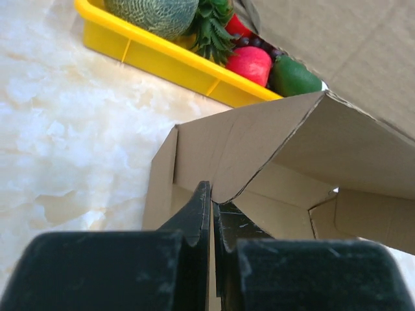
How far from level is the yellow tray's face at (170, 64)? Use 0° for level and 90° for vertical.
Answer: 78 degrees
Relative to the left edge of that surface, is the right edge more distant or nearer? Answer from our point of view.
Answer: Nearer
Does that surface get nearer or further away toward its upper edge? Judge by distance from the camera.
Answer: Nearer
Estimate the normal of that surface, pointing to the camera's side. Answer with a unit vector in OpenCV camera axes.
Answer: [-0.11, 0.93, -0.34]
